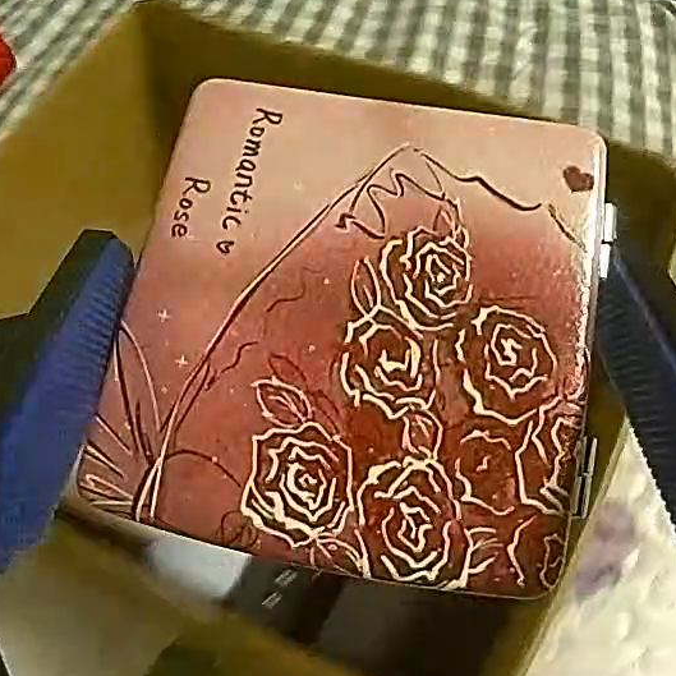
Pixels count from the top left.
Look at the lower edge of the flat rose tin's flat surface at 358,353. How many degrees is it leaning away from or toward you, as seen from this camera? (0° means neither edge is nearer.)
Toward by 14 degrees
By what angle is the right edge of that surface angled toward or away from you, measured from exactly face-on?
Toward by 4 degrees
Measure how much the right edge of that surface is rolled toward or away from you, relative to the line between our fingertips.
Toward by 4 degrees
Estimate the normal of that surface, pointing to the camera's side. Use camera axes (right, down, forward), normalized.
[-0.09, -0.27, -0.96]
